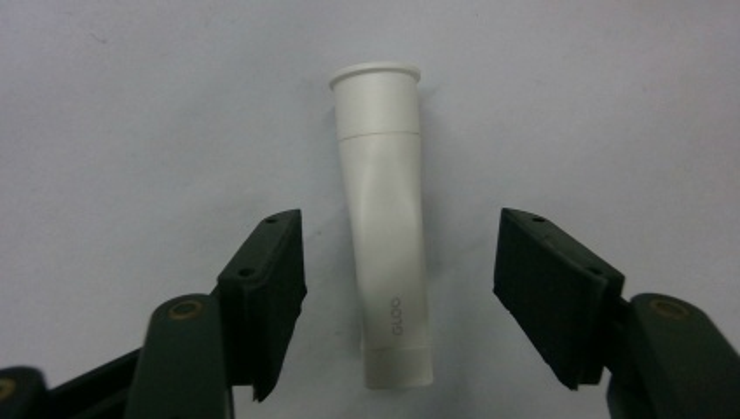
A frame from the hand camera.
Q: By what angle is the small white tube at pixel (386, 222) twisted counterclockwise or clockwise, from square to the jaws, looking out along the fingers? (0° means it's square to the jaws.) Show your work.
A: Ends: upper (371, 62); lower (402, 387)
Axis, lower to upper (right, down, forward): x=-0.09, y=-1.00, z=-0.03
Fingers: x=0.00, y=-0.30, z=0.95
Result: CCW by 6 degrees.
